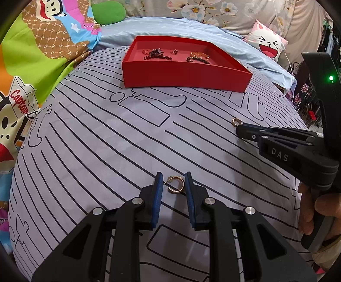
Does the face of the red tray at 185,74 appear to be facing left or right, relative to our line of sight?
Right
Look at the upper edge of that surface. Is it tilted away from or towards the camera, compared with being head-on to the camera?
Towards
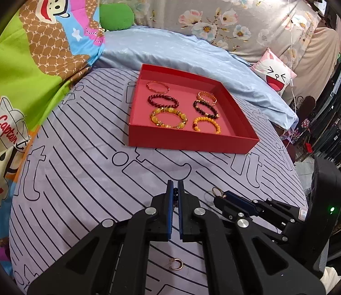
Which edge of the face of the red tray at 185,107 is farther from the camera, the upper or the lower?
Upper
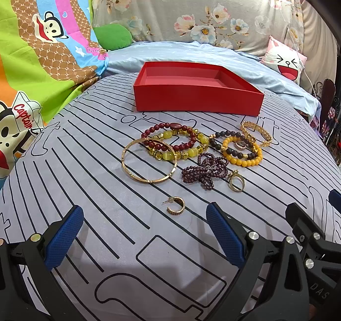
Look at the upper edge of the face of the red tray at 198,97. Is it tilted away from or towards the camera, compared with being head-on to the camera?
Towards
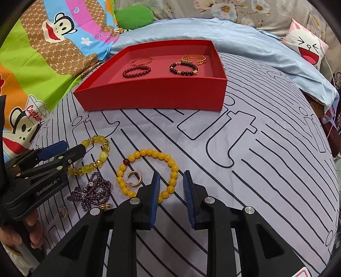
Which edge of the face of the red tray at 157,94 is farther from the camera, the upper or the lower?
Lower
